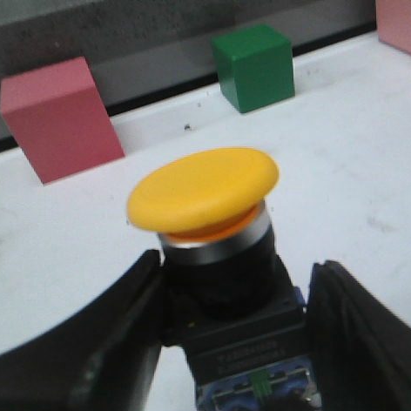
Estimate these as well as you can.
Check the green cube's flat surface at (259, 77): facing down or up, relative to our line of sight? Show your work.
Normal (right, down, forward): x=0.30, y=0.58, z=-0.76
Result: down
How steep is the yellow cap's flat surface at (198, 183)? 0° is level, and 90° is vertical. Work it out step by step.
Normal (right, down, forward): x=-0.24, y=-0.84, z=-0.49
Up: x=-0.21, y=-0.74, z=-0.64
Result: 10°
